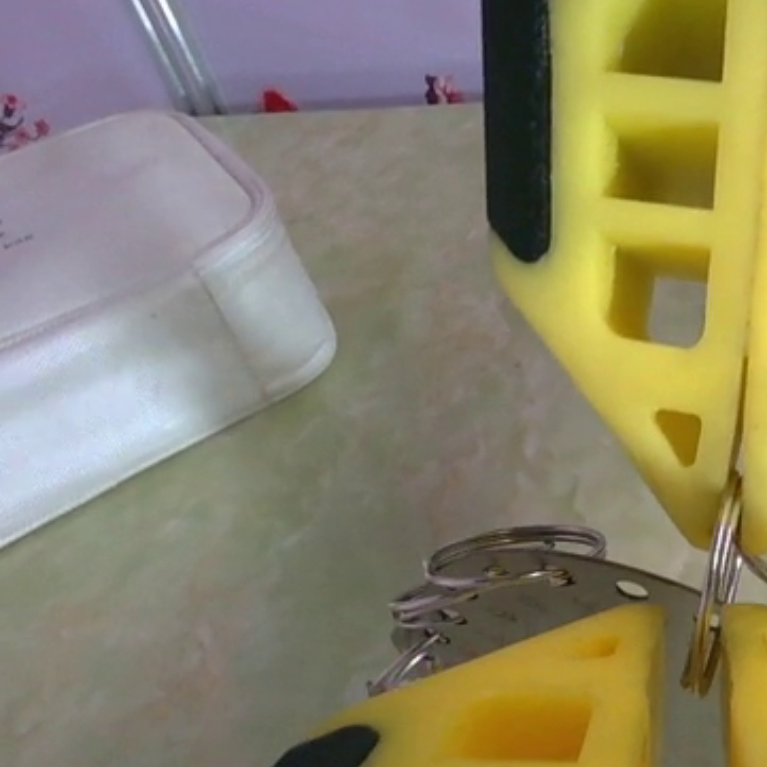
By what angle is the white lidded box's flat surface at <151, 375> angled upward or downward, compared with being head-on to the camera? 27 degrees down
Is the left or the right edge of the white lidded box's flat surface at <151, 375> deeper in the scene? right
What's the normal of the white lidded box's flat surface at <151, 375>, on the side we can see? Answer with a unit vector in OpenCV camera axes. x=0.41, y=0.45, z=-0.79
